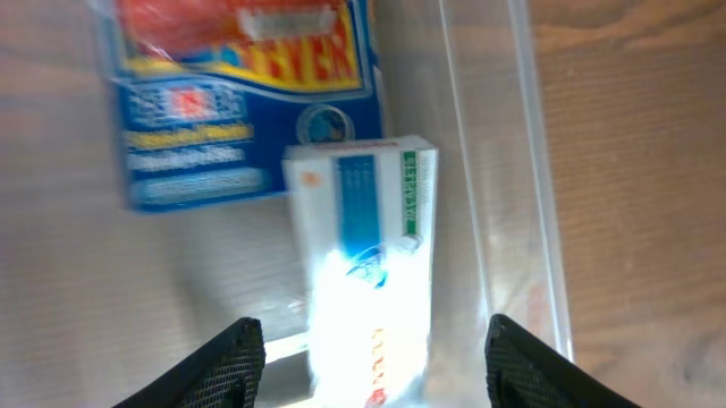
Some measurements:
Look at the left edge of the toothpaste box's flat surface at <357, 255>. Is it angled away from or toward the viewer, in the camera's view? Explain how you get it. Normal (right, down, forward): x=0.17, y=0.29, z=-0.94
Result: Toward the viewer
